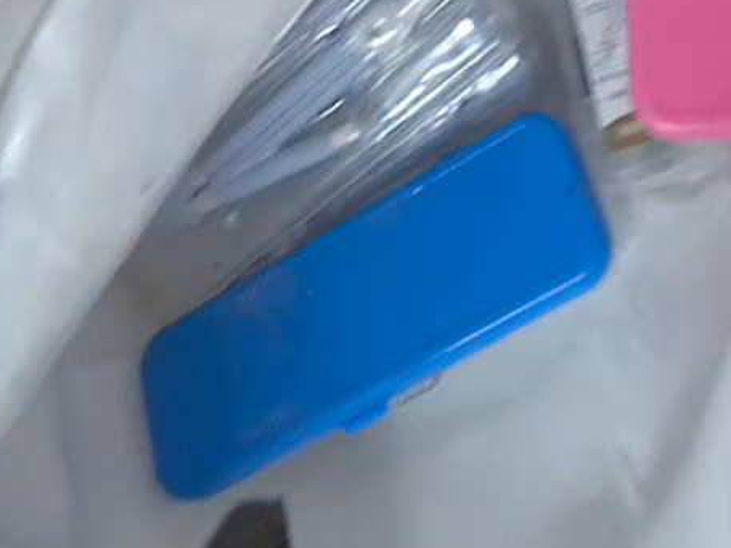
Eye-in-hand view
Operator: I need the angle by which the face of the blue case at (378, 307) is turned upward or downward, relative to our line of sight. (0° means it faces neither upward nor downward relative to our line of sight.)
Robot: 0 degrees
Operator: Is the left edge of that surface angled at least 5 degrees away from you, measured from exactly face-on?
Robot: yes
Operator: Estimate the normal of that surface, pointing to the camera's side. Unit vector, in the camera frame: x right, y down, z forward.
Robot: (-0.43, -0.03, -0.90)
